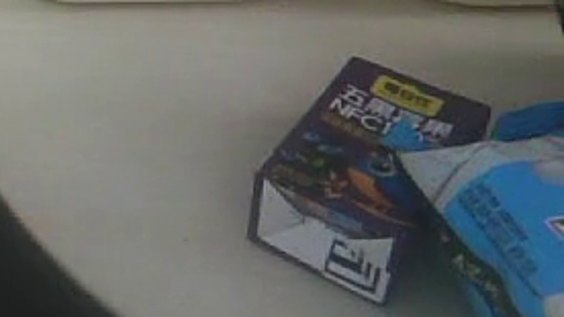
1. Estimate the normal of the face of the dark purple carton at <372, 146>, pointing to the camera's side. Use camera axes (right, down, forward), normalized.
[0.18, -0.74, -0.65]
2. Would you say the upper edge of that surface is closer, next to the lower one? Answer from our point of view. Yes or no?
no
